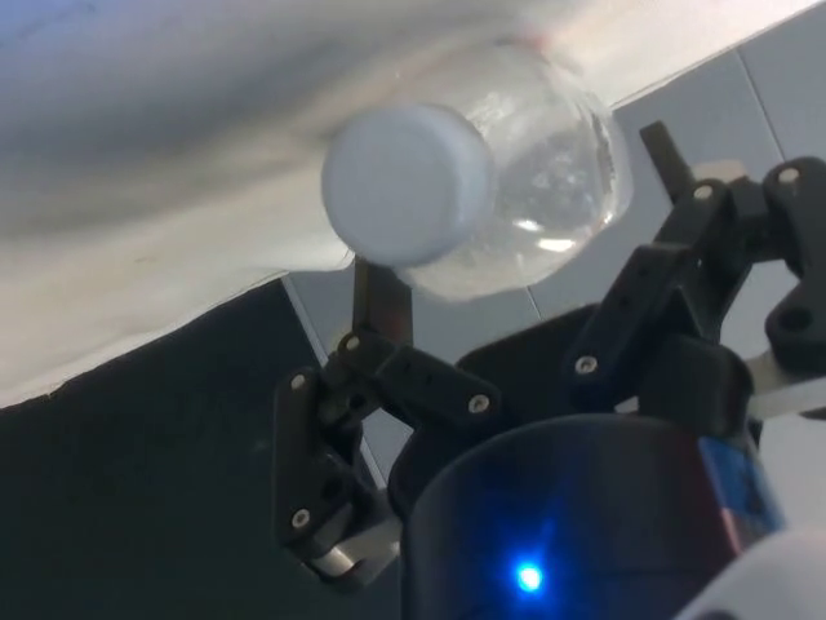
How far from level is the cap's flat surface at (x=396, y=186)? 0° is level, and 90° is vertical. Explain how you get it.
Normal (right, down, forward): x=-0.30, y=0.24, z=-0.92
Up: x=0.42, y=0.91, z=0.04
Result: 87°.
